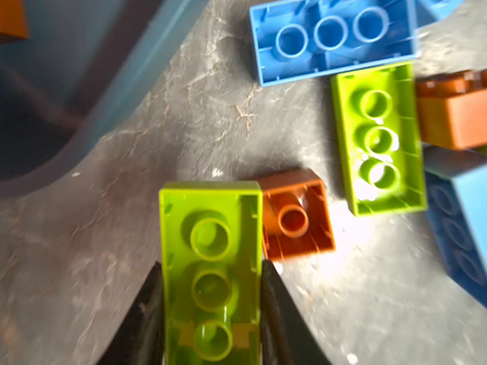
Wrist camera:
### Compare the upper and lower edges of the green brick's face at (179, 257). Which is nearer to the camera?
The upper edge

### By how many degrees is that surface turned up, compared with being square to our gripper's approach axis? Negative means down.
24

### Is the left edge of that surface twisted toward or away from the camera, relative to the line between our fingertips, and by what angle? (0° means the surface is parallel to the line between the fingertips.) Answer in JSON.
{"direction": "away", "degrees": 4}

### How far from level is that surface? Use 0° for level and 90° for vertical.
5°

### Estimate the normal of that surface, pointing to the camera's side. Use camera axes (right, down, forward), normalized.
x=0.06, y=0.24, z=-0.97

